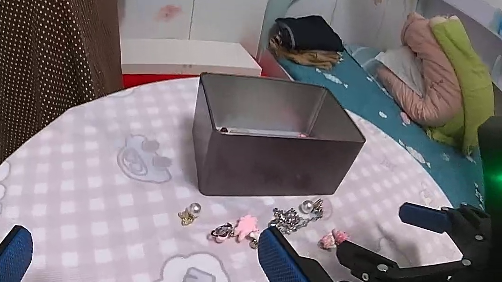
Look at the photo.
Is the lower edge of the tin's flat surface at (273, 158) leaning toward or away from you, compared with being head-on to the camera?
away
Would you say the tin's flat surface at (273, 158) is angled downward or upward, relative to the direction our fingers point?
down
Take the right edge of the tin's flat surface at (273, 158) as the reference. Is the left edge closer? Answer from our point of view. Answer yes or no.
yes
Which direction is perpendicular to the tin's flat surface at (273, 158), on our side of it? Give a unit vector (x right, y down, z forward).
(0.23, 0.65, -0.73)
